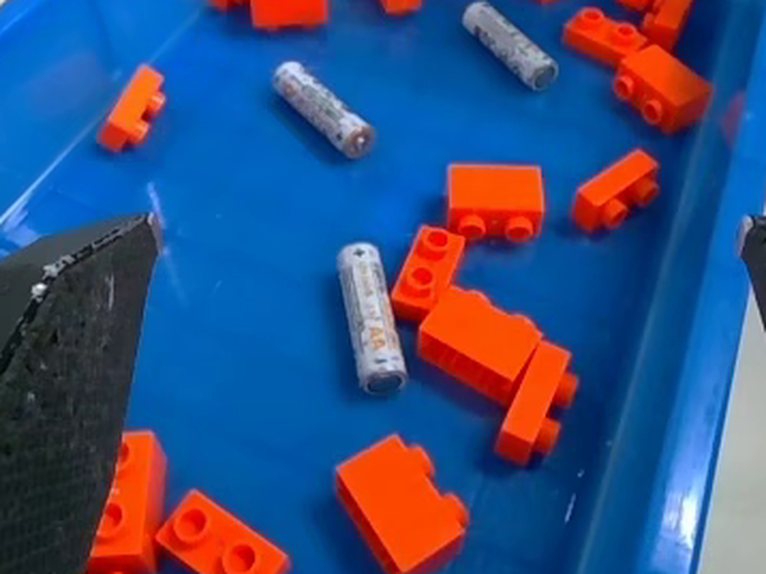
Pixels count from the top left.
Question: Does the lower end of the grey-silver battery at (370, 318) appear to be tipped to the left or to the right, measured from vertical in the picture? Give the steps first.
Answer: Ends: lower (387, 394); upper (353, 243)
Result: To the right.

